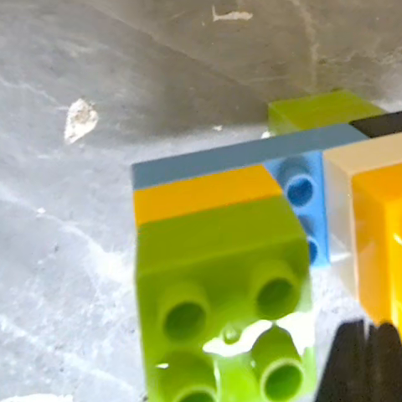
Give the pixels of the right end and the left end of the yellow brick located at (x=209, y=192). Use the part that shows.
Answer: (x=279, y=177) and (x=134, y=208)
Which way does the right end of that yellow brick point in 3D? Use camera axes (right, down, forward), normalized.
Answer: [0.98, -0.17, 0.06]
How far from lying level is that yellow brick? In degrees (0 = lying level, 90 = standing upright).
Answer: 3 deg.
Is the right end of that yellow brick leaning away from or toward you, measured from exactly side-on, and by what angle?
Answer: 5 deg away.
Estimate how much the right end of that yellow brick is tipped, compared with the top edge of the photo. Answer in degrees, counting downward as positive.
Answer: -12
